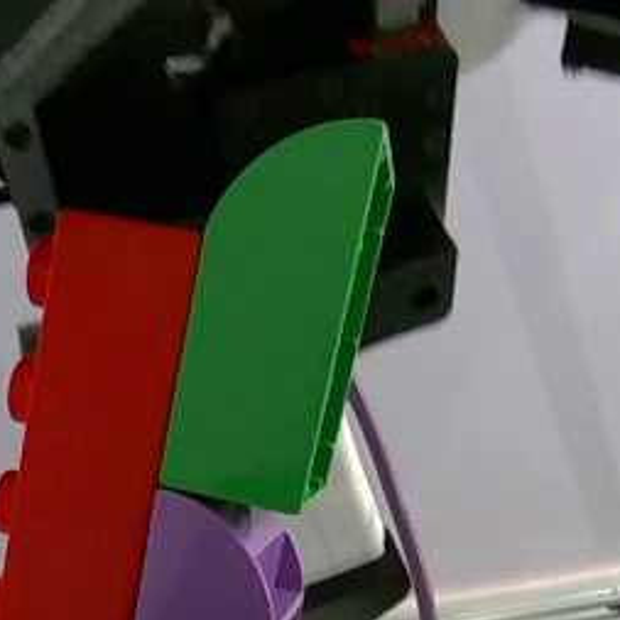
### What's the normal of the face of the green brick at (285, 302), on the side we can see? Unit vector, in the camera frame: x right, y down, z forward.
[-0.06, -0.03, -1.00]

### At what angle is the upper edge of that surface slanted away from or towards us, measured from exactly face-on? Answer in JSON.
{"direction": "away", "degrees": 2}

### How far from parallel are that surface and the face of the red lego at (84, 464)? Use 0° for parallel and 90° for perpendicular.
3°

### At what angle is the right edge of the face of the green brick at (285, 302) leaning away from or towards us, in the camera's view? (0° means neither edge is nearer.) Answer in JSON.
{"direction": "towards", "degrees": 5}

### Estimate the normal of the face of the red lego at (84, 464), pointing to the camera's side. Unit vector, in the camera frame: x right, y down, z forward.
[-0.02, -0.06, -1.00]

